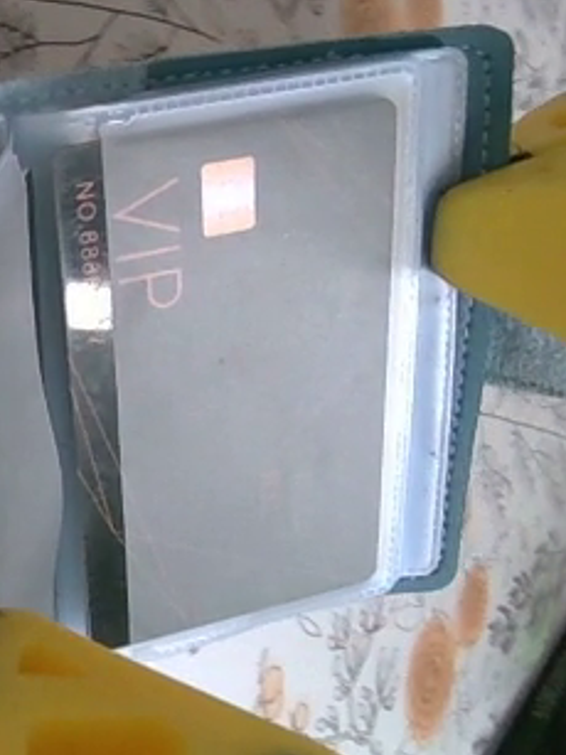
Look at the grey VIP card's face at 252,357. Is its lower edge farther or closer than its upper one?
Farther.

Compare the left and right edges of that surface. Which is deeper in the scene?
The right edge.

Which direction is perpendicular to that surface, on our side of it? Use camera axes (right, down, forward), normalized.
[0.57, 0.30, -0.77]

